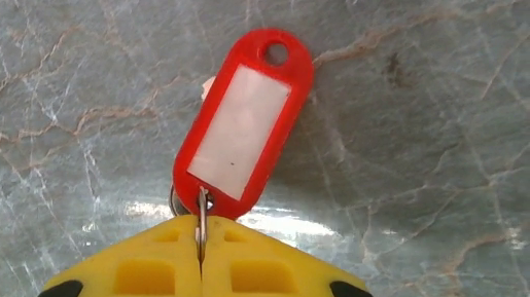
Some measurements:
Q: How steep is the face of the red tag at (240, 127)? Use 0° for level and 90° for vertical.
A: 15 deg
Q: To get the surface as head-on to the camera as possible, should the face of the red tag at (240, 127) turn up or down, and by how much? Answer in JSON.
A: {"turn": "up", "degrees": 5}
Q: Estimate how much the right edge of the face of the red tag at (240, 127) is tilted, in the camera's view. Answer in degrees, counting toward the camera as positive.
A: 6
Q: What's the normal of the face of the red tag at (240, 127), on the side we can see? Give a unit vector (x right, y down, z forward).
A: (-0.04, 0.13, -0.99)
